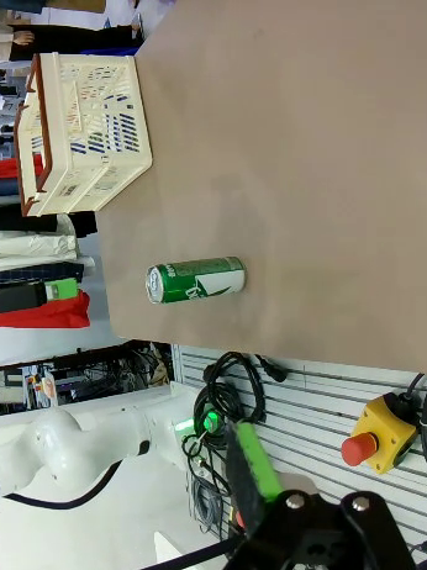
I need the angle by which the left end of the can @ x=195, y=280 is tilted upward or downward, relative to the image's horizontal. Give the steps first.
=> Ends: left x=146, y=288; right x=245, y=272
Result: 9 degrees down
